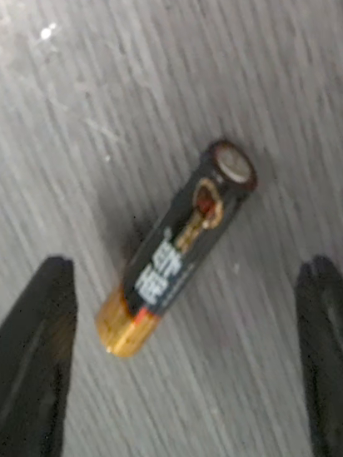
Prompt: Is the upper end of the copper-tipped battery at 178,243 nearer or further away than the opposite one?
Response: Nearer.

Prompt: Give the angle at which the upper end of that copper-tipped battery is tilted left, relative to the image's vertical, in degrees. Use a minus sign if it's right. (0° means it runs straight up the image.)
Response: -35

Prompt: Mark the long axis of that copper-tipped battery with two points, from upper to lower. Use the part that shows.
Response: 242,151 and 105,348

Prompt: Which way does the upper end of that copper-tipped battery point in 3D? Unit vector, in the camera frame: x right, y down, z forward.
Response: x=0.50, y=-0.63, z=-0.60

